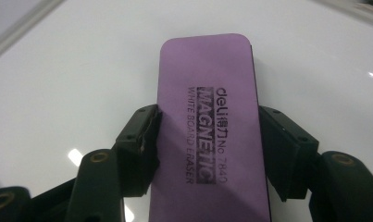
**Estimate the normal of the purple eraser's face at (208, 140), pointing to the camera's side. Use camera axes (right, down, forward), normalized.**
x=-0.11, y=-0.30, z=-0.95

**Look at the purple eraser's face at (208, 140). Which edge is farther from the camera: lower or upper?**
upper

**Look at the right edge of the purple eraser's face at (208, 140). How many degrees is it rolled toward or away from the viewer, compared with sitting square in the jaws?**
toward by 7°

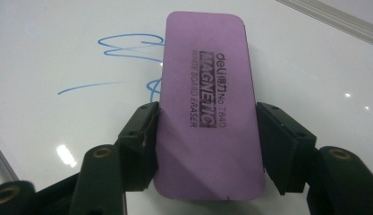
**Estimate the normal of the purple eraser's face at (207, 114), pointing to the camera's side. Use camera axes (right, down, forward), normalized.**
x=0.01, y=-0.35, z=-0.94

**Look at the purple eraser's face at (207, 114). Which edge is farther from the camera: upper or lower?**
upper

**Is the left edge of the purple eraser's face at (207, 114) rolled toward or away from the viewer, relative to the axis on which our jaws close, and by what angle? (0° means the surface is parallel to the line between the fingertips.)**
0°

